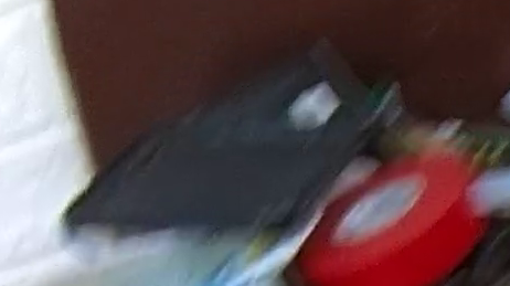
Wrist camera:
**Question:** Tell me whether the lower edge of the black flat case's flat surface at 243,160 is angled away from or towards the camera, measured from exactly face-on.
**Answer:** Towards.

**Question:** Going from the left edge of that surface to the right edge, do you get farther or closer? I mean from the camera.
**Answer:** Closer.

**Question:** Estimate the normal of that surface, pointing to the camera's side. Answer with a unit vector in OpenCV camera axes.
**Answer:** (-0.32, -0.85, -0.41)

